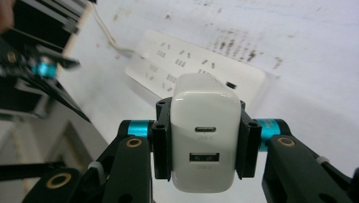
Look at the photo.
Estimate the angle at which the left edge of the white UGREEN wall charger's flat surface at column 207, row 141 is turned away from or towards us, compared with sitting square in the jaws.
1 degree away from us.
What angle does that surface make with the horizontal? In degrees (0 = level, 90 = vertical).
43 degrees.
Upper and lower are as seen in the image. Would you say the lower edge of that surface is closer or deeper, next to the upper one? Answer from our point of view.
Deeper.
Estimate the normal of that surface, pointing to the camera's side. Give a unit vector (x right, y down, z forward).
[-0.02, 0.27, -0.96]
